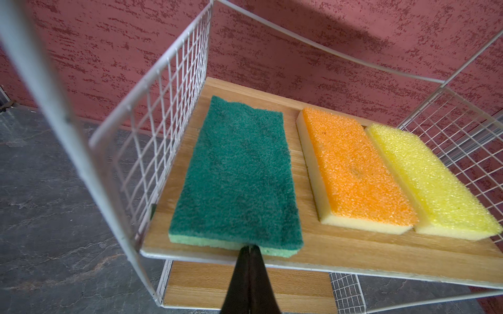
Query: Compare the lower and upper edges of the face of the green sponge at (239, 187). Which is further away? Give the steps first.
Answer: Normal (right, down, forward): [0.27, -0.64, -0.72]
Result: The upper edge
